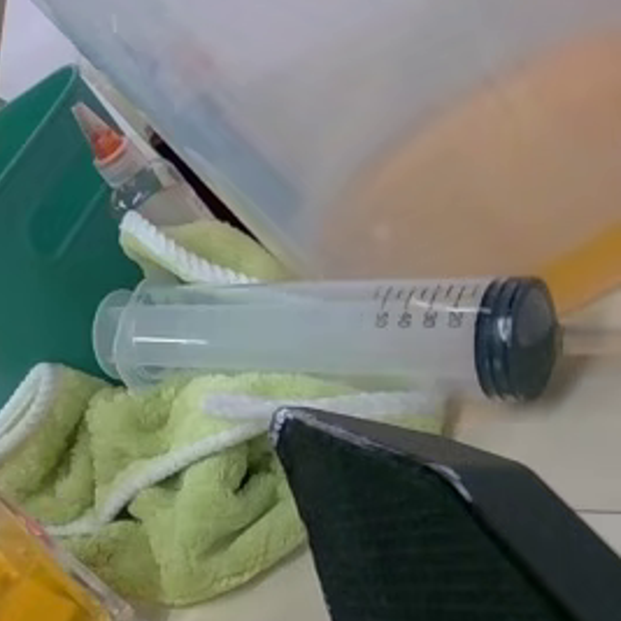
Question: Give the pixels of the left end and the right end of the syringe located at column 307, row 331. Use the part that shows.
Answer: column 96, row 332 and column 562, row 330

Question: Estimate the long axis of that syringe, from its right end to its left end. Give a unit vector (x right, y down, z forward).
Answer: (-0.89, 0.01, 0.46)

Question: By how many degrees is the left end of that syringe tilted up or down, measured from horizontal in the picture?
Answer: 0°

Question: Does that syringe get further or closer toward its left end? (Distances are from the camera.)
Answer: Further

